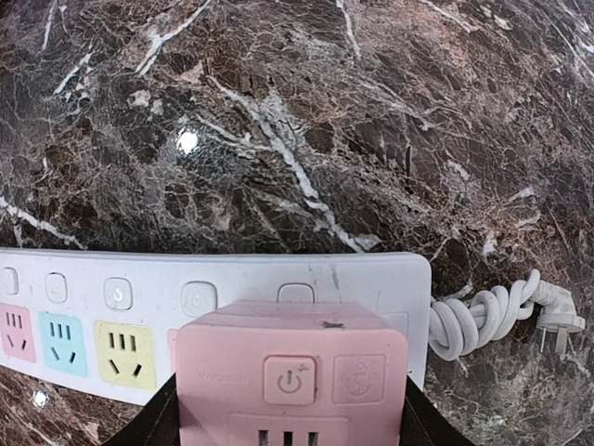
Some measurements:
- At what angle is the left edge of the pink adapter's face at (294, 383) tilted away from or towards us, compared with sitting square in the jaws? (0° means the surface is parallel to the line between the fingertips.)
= 1 deg away
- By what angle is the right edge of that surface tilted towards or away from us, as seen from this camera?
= 0 deg
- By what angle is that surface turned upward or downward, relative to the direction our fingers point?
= 32 deg up
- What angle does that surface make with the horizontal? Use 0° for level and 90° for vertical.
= 4 deg
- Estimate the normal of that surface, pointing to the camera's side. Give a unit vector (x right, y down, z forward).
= (0.01, -0.11, -0.99)
